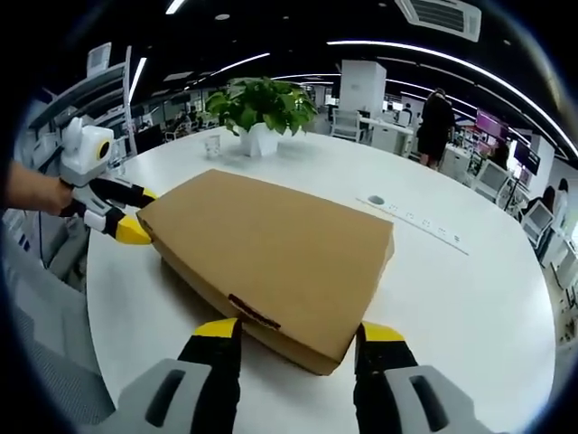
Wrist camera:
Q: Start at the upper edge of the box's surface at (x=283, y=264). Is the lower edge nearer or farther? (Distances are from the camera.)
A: nearer
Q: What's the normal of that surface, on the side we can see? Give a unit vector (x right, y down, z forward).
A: x=-0.02, y=-0.82, z=-0.57
